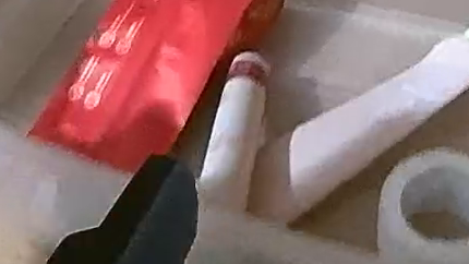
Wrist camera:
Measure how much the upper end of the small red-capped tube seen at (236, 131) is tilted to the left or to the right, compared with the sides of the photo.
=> Right by 12°.
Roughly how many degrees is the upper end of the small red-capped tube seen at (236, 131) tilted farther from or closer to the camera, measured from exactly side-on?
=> Farther by 44°.
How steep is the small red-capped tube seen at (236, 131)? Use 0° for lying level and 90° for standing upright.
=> 7°.
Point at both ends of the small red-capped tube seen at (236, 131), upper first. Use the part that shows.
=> (254, 53) and (219, 209)
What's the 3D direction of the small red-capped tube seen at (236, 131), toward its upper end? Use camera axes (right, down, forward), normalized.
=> [0.17, -0.71, 0.68]
